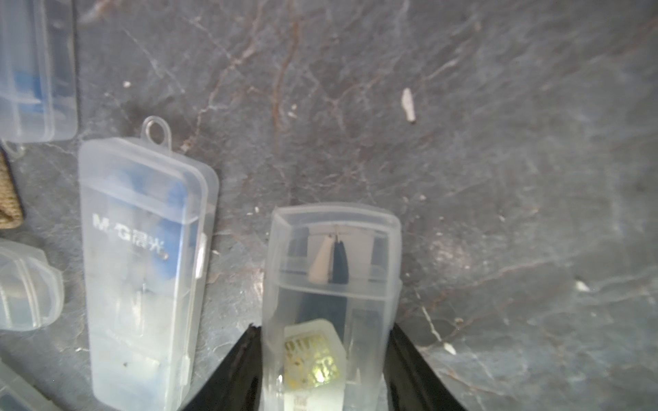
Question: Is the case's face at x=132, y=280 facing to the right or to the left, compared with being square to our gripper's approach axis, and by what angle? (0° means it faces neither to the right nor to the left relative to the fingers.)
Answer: 8° left

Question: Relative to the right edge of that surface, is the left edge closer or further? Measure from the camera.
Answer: Further

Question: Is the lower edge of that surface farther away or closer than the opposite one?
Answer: Farther away

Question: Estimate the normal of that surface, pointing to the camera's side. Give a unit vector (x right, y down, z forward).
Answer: x=-0.12, y=0.31, z=-0.94

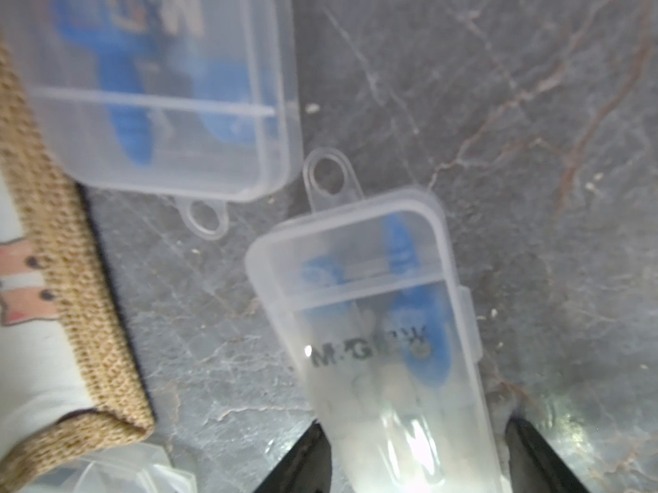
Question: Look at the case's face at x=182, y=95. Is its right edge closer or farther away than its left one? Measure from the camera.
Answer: Closer

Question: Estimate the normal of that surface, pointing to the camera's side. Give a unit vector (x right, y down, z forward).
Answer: x=-0.34, y=0.35, z=-0.87

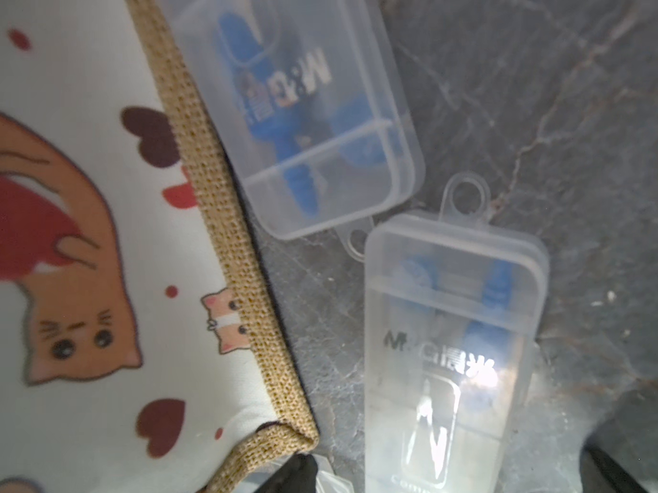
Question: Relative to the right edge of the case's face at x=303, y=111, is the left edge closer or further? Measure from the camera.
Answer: Further

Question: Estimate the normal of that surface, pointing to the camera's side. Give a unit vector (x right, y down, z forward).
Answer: x=-0.60, y=0.31, z=-0.73

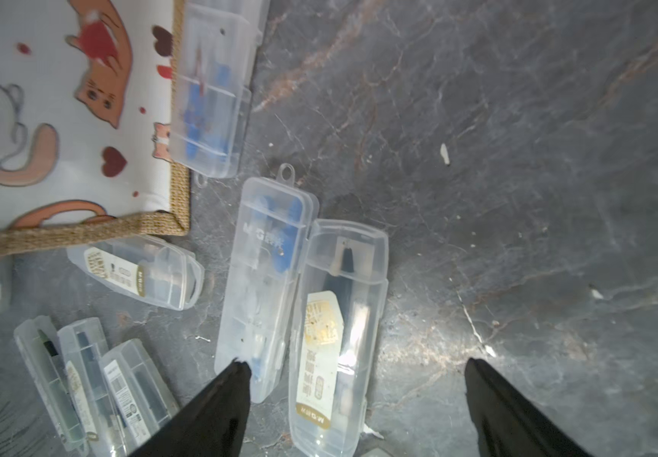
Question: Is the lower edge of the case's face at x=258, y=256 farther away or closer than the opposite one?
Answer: Farther away

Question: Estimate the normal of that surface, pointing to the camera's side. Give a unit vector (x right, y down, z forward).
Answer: x=-0.43, y=0.18, z=-0.89

